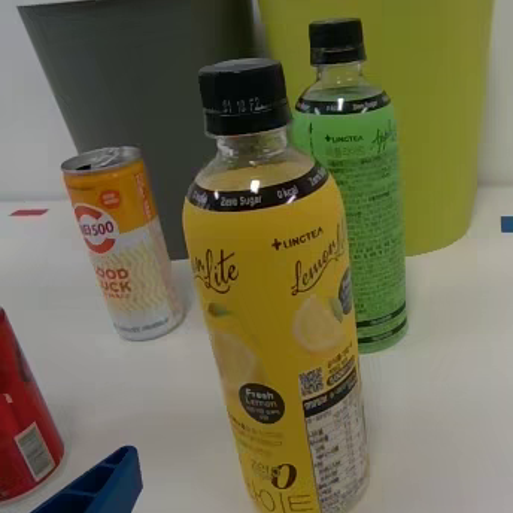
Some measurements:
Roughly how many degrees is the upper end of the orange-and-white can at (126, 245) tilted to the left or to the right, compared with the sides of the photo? 16° left.
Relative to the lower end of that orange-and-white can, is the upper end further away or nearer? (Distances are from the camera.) Nearer.
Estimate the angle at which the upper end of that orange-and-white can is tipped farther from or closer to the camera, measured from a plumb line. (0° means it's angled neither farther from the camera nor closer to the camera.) 1° farther.
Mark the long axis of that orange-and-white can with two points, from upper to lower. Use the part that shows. (97, 149) and (153, 337)
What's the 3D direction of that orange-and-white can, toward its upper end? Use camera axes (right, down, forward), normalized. x=-0.16, y=-0.90, z=-0.42
